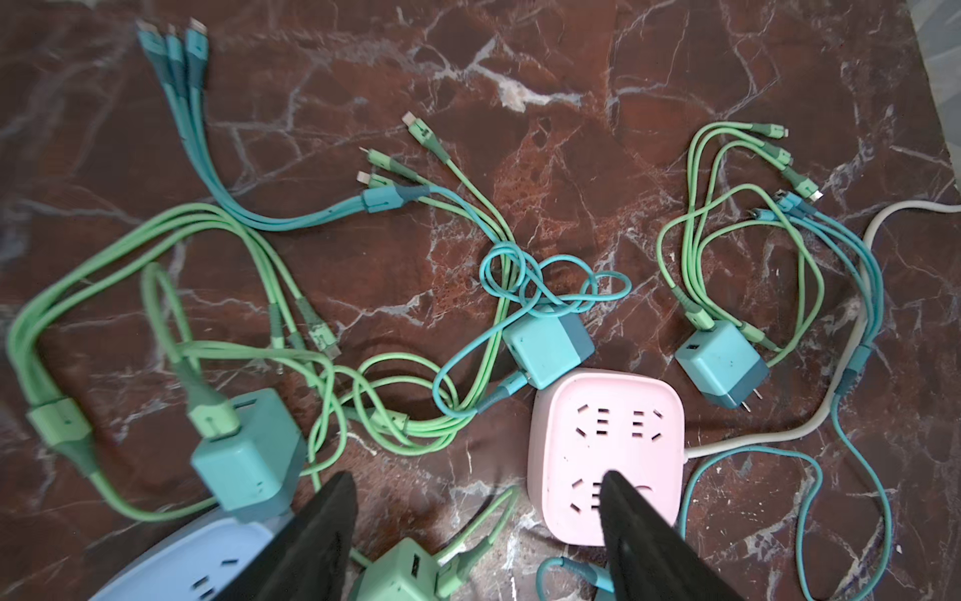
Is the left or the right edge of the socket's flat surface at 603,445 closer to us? The left edge.
